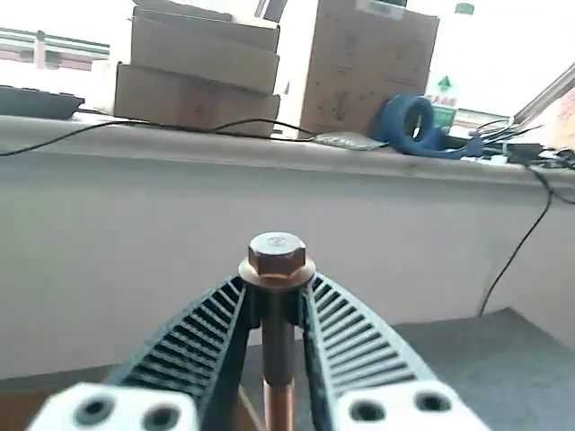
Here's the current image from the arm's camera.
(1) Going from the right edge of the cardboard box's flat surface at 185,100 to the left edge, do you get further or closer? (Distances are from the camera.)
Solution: closer
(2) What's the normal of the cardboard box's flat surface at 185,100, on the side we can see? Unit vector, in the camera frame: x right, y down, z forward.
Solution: x=0.49, y=0.33, z=-0.81
